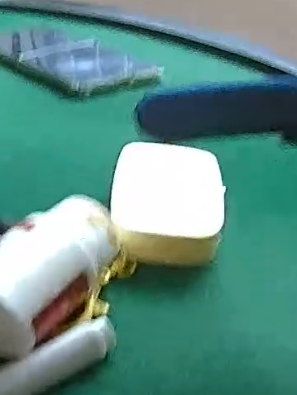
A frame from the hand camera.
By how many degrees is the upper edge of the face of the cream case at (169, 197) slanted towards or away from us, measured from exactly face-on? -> away by 52 deg
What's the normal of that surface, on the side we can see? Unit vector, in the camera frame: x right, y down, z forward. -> (0.07, -0.78, -0.62)
